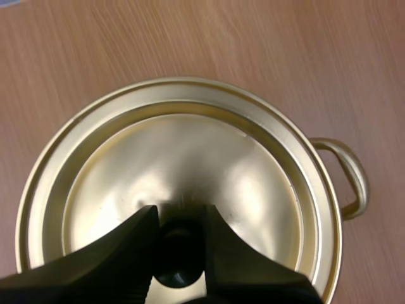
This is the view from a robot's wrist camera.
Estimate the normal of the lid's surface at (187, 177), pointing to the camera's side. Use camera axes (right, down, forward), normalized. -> [-0.03, -0.01, -1.00]
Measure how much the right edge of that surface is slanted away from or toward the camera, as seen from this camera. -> 5° toward
